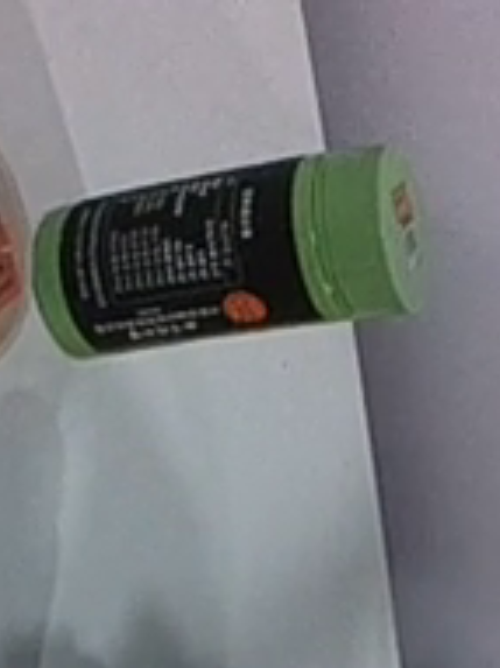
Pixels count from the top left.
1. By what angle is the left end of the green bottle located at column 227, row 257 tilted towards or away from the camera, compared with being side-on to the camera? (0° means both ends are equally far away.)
Away by 21°.
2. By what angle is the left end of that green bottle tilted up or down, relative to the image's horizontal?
Down by 10°.
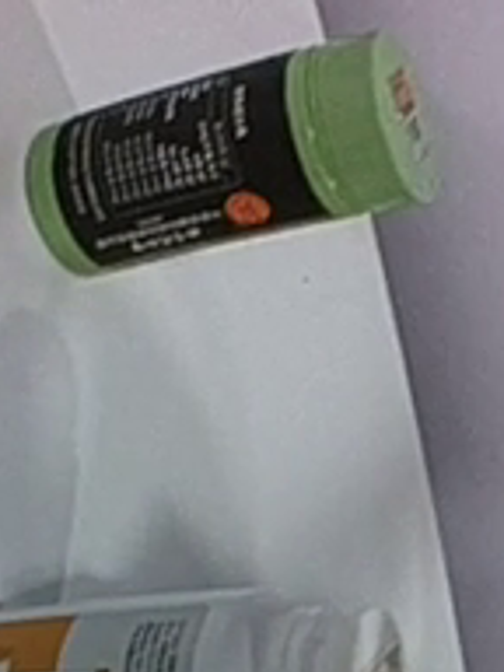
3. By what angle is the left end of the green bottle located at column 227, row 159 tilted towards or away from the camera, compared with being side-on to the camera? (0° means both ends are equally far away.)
Away by 22°.
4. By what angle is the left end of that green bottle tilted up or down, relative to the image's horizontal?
Down by 16°.
